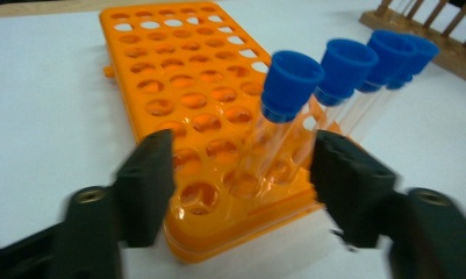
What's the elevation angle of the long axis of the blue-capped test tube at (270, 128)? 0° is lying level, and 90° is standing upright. 84 deg
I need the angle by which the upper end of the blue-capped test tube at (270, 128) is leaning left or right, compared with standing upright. right by 2 deg
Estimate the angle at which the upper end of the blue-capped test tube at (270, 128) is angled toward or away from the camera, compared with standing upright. toward the camera by 6 deg
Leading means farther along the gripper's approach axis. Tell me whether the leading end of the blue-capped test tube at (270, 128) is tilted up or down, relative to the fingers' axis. down
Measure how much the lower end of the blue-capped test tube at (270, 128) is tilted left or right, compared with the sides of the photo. left by 24 deg
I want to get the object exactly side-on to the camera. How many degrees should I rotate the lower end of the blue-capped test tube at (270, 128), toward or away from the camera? turn it toward the camera by 56 deg
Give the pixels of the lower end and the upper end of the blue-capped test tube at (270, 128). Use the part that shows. (239, 198) and (302, 54)
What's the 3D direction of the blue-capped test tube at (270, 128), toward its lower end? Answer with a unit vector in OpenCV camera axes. x=-0.14, y=0.56, z=0.81
